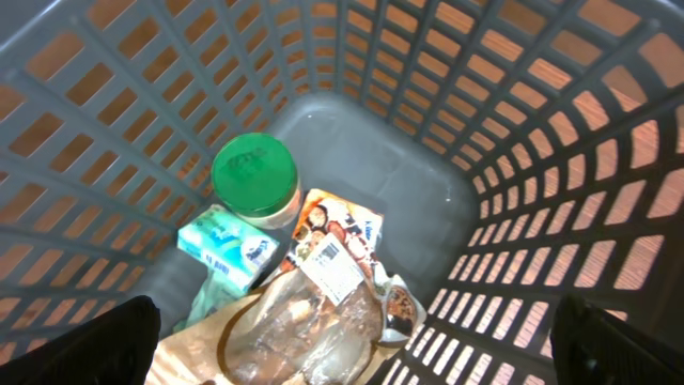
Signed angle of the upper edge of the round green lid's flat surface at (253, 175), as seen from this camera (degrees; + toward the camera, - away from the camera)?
-14
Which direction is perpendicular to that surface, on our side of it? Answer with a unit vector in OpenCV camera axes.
x=0.01, y=-0.18, z=-0.98
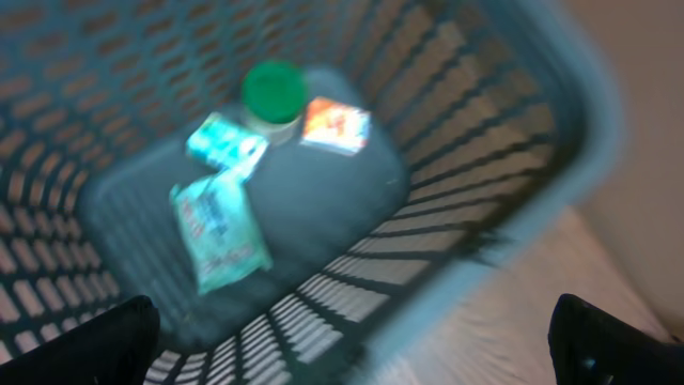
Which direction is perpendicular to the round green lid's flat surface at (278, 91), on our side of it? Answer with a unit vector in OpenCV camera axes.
x=0.23, y=-0.21, z=-0.95
